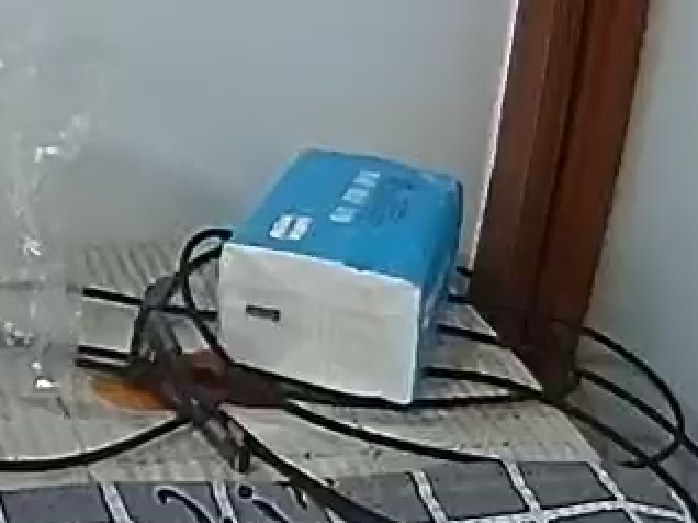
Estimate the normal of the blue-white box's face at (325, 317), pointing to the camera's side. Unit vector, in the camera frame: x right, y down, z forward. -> x=-0.19, y=0.28, z=-0.94
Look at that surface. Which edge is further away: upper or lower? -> the lower edge
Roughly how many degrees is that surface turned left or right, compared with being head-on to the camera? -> left by 12°
